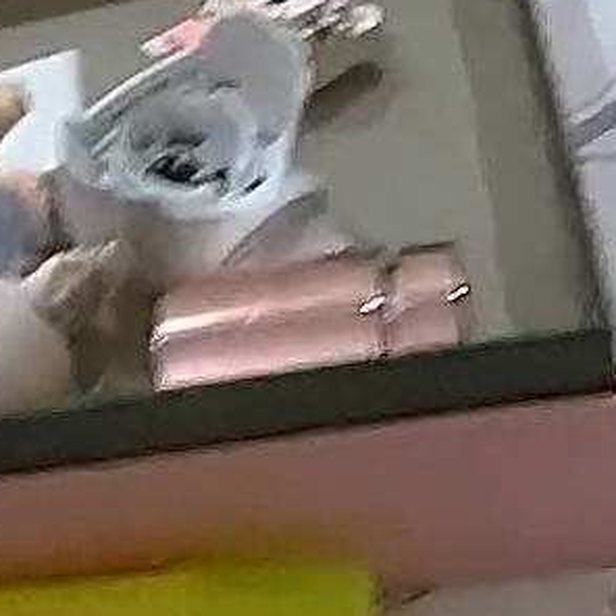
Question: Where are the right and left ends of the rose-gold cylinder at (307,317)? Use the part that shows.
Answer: (468,294) and (147,340)

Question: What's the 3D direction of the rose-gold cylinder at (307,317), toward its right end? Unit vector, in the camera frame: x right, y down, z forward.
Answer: (0.98, -0.14, -0.14)

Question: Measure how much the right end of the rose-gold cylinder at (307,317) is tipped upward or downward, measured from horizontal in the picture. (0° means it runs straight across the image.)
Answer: Up by 8°.

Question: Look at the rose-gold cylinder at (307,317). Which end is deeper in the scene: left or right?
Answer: Left.

